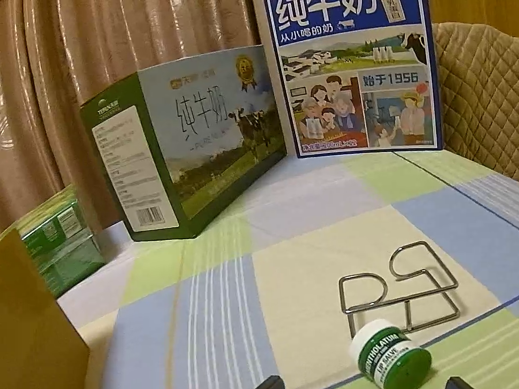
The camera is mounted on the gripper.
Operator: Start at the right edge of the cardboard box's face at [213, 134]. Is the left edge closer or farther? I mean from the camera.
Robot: closer
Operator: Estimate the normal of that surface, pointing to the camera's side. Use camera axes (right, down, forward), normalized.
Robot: (0.84, -0.07, -0.54)
